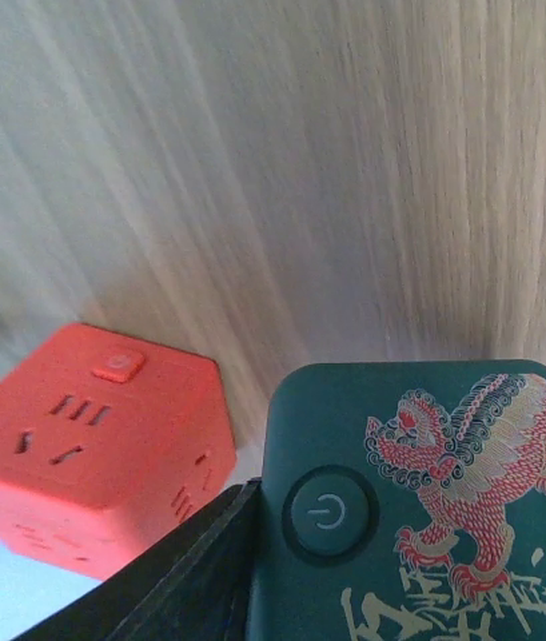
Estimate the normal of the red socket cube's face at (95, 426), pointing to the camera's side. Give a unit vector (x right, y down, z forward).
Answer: (-0.05, -0.71, -0.70)
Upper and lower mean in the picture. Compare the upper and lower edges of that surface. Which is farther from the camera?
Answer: Upper
